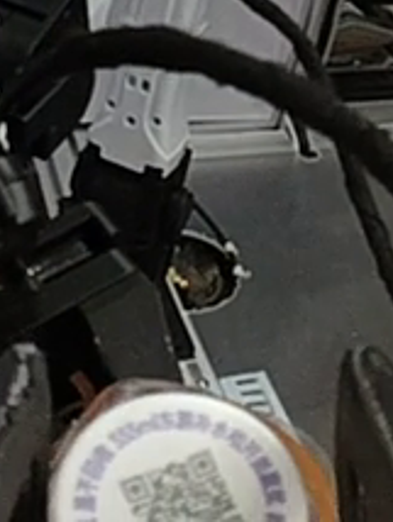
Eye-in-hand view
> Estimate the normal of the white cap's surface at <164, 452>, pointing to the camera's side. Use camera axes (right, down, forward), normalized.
[-0.01, -0.43, -0.90]
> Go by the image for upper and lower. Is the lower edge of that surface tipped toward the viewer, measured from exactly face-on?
yes
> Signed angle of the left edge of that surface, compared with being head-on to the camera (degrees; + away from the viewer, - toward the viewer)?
2
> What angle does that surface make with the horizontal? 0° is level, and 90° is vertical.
23°
